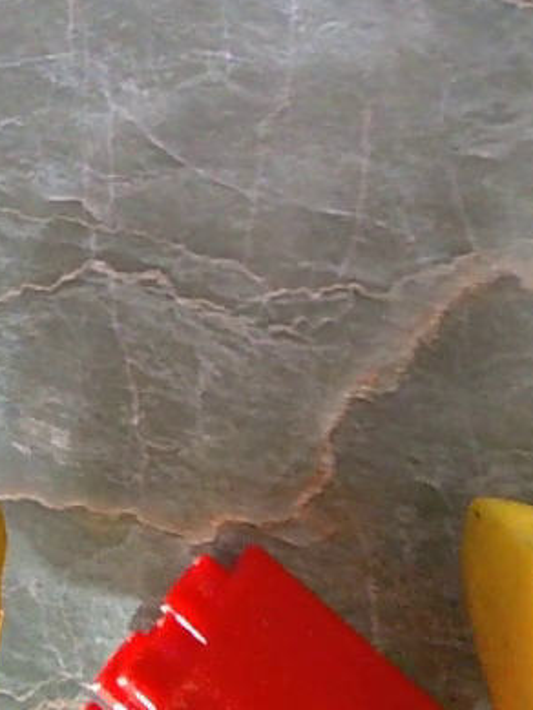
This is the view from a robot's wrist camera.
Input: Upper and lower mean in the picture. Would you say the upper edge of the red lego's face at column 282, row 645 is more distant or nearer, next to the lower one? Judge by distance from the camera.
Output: more distant
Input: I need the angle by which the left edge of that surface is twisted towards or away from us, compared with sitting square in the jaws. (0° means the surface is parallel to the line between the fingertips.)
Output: towards by 7 degrees
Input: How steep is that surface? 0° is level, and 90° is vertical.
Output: 43 degrees
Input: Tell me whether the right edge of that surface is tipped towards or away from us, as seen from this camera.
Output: away
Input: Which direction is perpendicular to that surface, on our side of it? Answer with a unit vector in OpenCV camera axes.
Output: [0.15, -0.49, -0.86]
